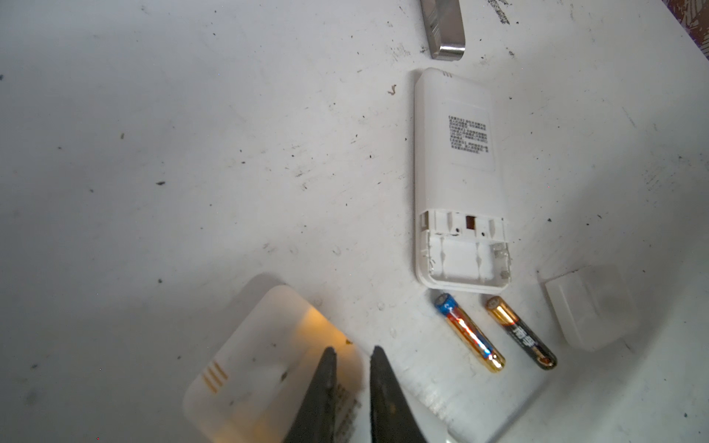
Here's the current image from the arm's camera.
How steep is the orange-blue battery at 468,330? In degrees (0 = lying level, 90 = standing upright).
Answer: 1°
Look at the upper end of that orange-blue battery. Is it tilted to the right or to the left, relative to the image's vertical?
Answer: Left
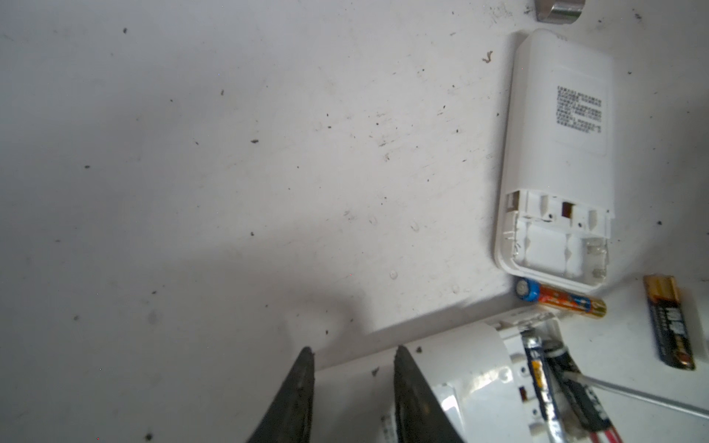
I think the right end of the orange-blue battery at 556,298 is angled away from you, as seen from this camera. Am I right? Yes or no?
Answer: Yes
